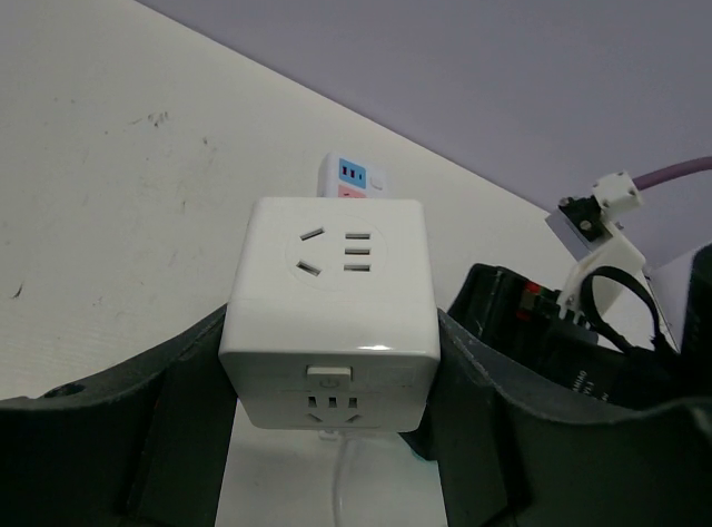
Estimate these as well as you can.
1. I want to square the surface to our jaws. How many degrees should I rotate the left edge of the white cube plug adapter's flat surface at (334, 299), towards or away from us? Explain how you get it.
Normal (right, down, forward): x=0.01, y=-0.61, z=-0.80
Line between the fingertips: x=1.00, y=0.01, z=0.00
Result: 0 degrees.
